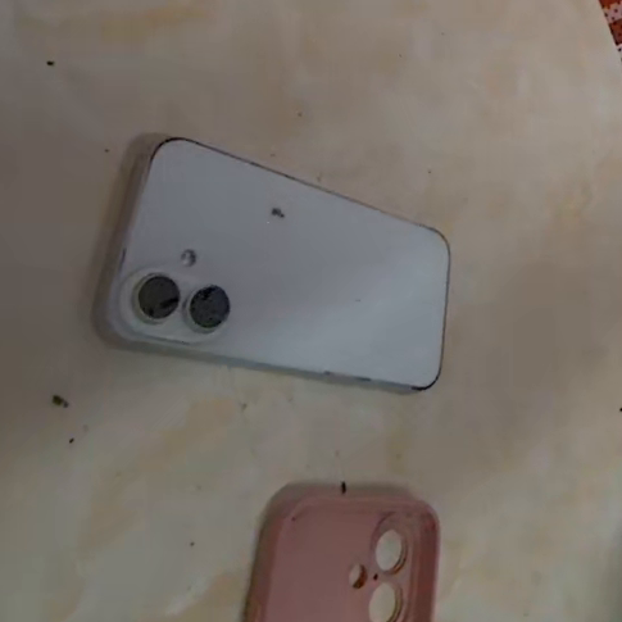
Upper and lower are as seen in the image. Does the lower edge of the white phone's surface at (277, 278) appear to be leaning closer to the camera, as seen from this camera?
yes

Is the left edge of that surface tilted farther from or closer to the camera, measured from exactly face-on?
closer to the camera

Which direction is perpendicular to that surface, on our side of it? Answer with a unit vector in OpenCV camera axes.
(0.65, -0.21, -0.73)

